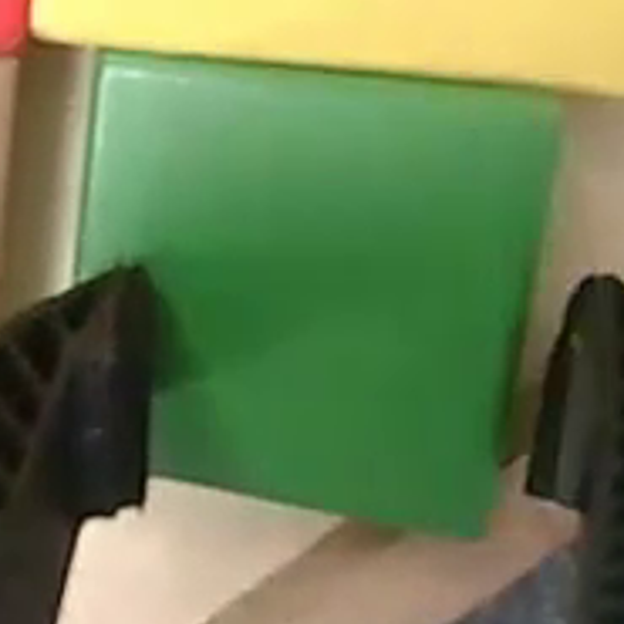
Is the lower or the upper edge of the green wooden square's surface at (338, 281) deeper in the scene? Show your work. Normal (right, down, forward): [0.02, 0.36, -0.93]
Result: Lower.
